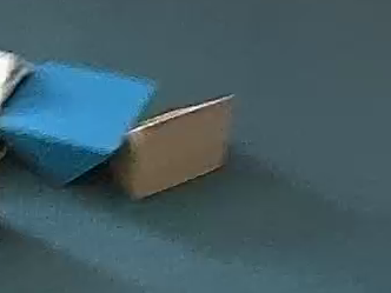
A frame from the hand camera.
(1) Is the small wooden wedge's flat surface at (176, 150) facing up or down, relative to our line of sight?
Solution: down
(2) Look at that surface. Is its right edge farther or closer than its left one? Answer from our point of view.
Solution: farther
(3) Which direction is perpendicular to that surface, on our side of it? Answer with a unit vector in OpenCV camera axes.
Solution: (0.58, 0.53, -0.62)
